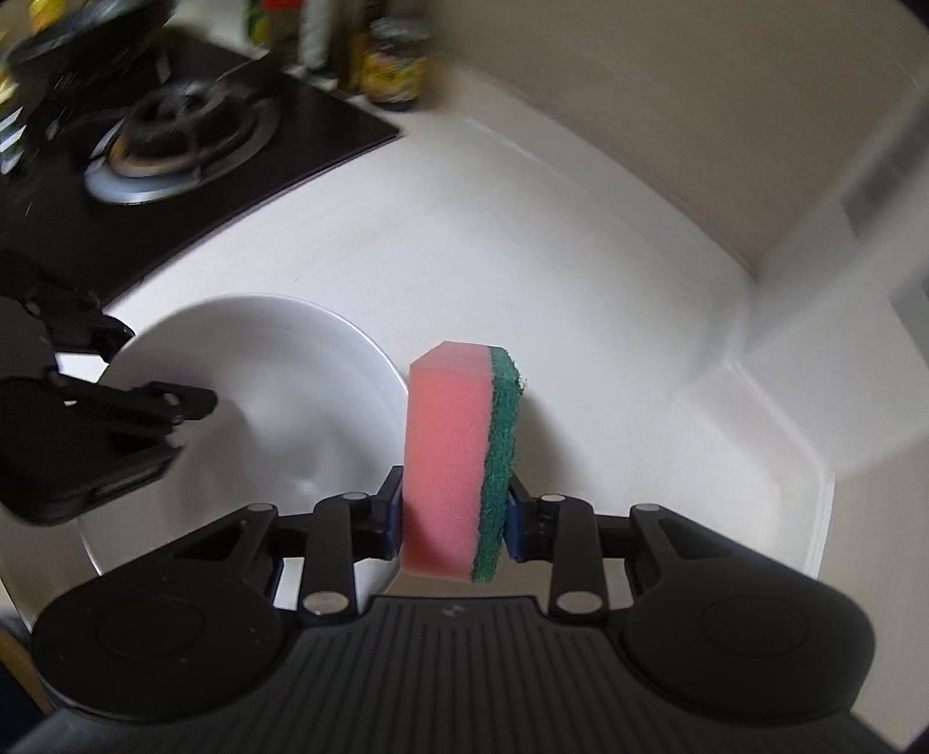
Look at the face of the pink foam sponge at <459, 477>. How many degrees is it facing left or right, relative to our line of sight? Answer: 2 deg left
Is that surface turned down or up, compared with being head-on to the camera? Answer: down
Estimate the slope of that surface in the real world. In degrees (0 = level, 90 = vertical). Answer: 36 deg
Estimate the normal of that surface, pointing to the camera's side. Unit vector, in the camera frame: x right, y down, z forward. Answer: x=-0.03, y=0.10, z=-0.99
